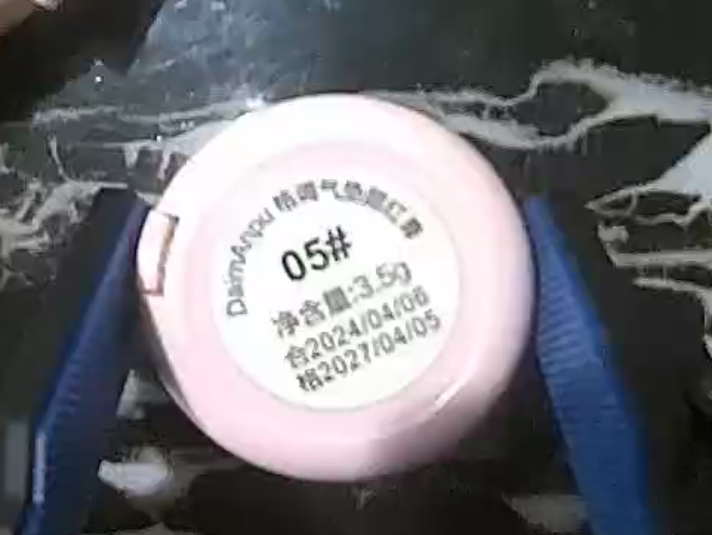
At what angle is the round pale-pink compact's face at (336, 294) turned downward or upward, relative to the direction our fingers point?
32 degrees up
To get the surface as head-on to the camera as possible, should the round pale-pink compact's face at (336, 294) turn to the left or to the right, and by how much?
0 degrees
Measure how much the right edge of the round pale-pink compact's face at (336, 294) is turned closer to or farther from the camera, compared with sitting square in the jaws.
1 degree closer
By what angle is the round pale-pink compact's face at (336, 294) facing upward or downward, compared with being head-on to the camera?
4 degrees down
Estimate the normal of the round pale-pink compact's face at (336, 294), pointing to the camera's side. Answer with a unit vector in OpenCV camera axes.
(0.01, 0.03, -1.00)
